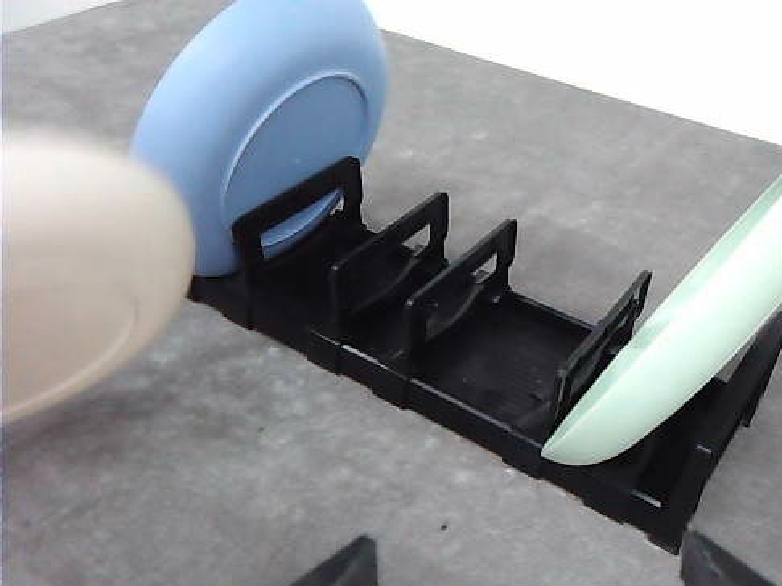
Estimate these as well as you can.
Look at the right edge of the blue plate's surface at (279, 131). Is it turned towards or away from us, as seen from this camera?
away
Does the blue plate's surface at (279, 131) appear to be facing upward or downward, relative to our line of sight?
down
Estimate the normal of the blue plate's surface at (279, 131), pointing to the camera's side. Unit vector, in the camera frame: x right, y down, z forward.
x=0.77, y=0.56, z=-0.30
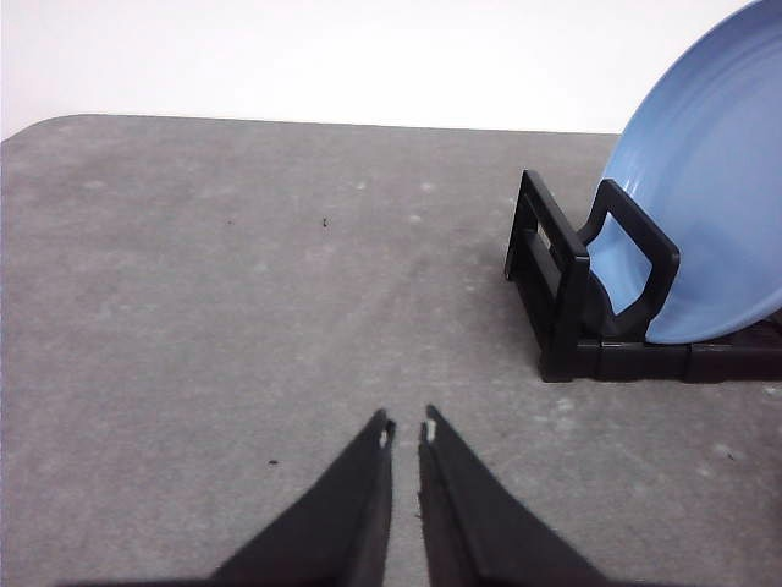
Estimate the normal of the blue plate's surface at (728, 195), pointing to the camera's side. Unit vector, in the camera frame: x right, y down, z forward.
x=-0.92, y=-0.30, z=-0.25
